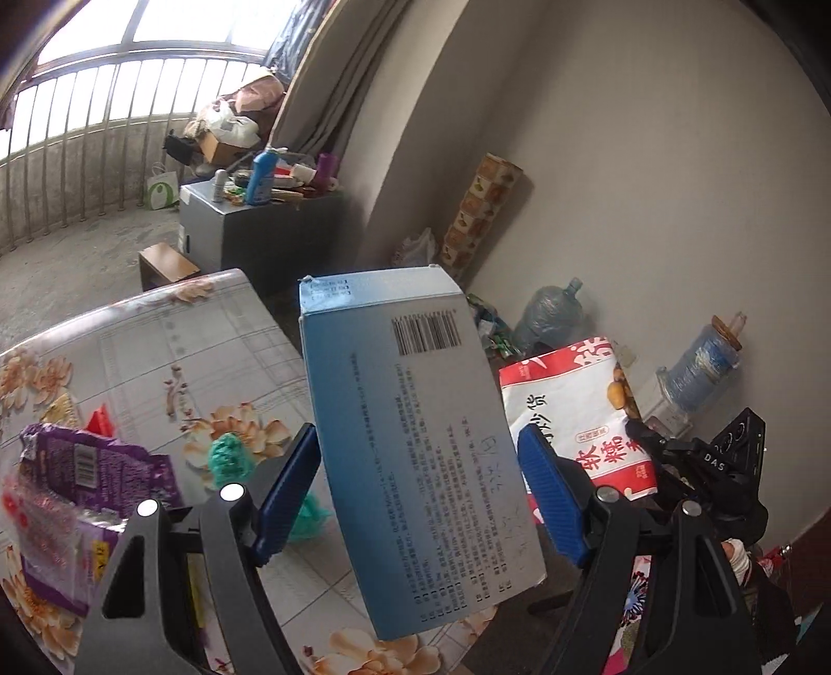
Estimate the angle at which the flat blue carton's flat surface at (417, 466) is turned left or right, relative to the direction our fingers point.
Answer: right by 16°
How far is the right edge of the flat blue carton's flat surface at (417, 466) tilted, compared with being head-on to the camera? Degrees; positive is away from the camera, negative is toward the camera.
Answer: 14
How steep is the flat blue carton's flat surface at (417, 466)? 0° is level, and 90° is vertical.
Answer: 26°
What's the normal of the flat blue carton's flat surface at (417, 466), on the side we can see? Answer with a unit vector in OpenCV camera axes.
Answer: [0.24, -0.40, -0.89]
